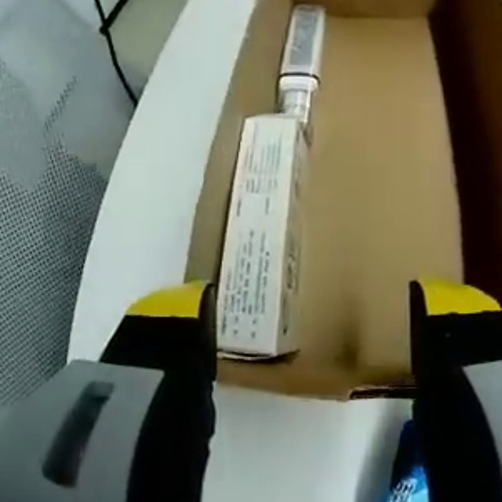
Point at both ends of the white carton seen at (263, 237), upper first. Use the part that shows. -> (278, 114) and (252, 359)
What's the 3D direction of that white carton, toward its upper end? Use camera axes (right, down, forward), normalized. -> (0.12, -0.97, 0.19)
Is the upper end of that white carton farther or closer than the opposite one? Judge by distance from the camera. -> farther
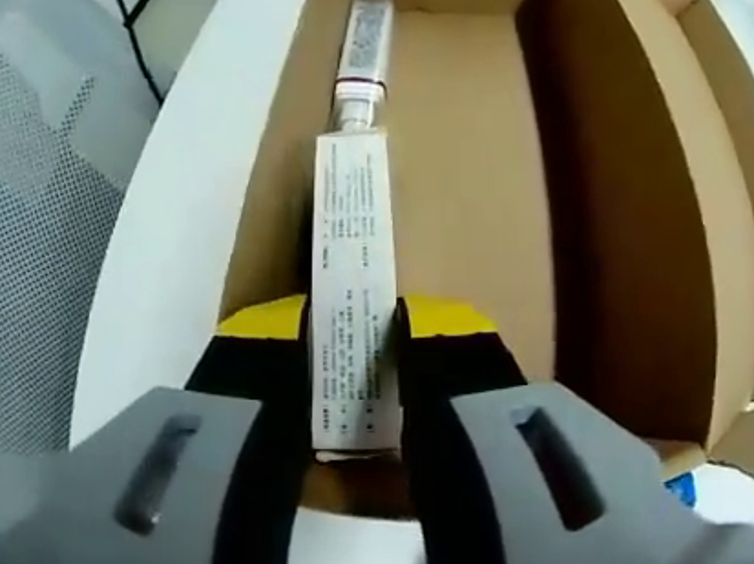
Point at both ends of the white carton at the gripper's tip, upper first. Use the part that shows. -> (349, 130) and (353, 459)
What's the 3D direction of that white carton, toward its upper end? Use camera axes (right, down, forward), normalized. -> (-0.04, -0.97, 0.24)
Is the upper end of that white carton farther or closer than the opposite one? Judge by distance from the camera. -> farther
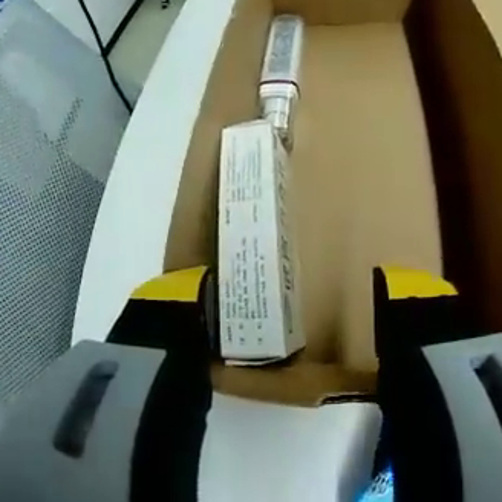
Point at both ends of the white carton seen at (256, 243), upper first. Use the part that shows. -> (250, 121) and (267, 363)
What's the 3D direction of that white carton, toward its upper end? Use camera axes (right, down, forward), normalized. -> (-0.05, -0.98, 0.19)
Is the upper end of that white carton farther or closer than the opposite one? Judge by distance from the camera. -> farther
